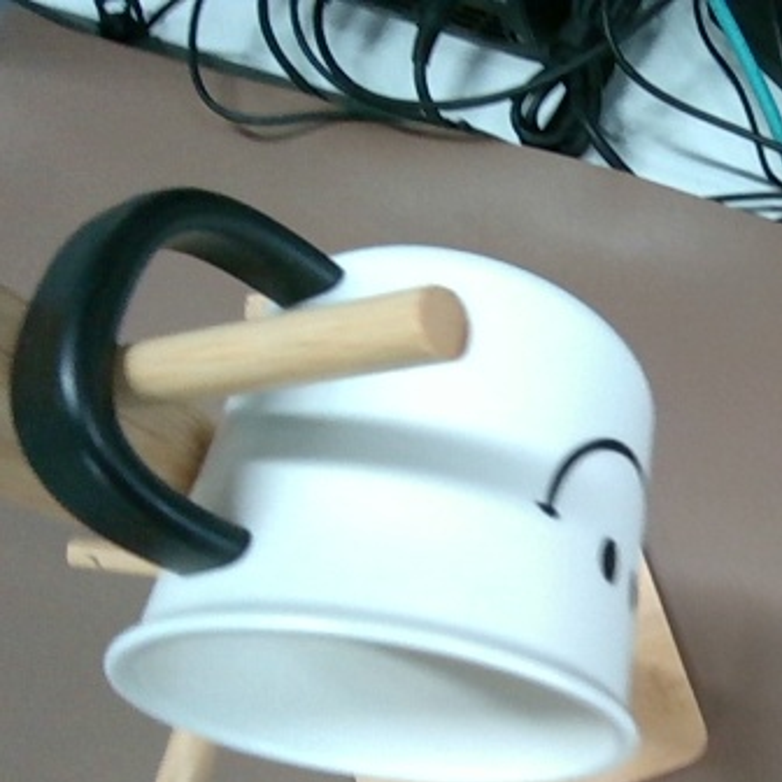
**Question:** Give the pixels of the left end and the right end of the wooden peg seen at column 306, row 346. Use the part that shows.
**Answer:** column 123, row 378 and column 466, row 318

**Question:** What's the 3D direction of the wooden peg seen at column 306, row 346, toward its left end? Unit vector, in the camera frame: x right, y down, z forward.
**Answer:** x=-0.72, y=0.13, z=0.68

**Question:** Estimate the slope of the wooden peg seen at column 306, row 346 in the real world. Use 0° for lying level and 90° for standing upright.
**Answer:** 21°

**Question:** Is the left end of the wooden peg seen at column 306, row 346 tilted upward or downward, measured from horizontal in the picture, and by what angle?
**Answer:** downward by 10°

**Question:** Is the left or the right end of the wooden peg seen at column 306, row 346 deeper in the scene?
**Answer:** the left end

